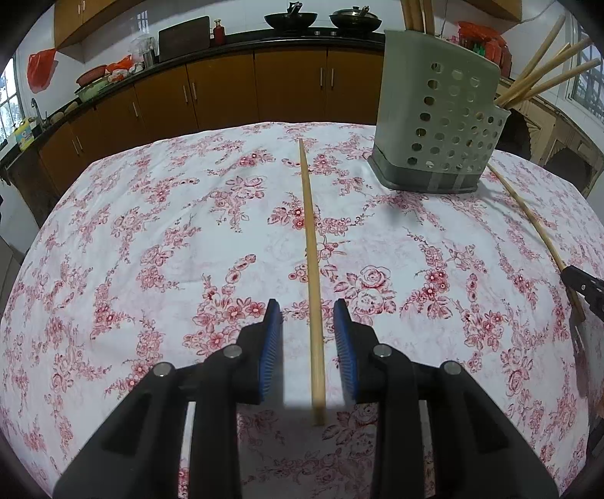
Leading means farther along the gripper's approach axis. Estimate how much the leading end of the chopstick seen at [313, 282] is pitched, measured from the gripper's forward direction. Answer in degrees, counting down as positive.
-36
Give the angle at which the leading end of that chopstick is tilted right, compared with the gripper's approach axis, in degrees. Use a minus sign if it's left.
-3
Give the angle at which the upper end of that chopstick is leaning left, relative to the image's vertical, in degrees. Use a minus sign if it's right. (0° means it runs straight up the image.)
4
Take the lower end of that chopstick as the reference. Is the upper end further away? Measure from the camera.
Yes.
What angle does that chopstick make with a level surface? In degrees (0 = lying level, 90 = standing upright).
0 deg.
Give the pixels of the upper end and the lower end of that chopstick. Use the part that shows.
[303, 138] and [321, 425]
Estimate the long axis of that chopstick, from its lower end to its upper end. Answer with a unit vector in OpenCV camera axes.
x=-0.03, y=-0.78, z=0.63
